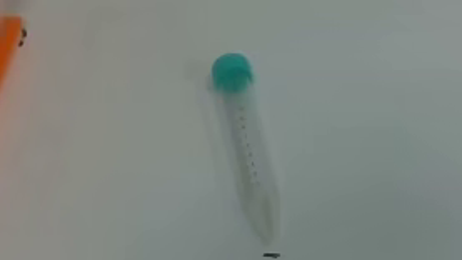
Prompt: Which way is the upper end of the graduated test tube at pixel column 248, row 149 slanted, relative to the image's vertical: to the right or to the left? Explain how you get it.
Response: Ends: upper column 228, row 54; lower column 269, row 243
Result: Left

